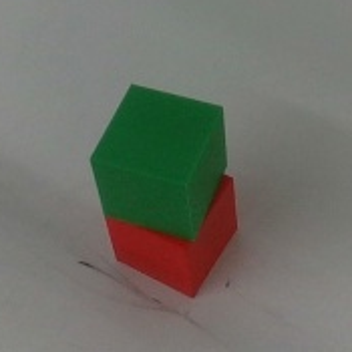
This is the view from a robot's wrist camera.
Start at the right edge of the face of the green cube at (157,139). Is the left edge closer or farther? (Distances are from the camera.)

Farther

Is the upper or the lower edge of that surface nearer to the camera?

Lower

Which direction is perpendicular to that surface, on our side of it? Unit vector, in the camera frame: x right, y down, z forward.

(-0.10, -0.55, -0.83)

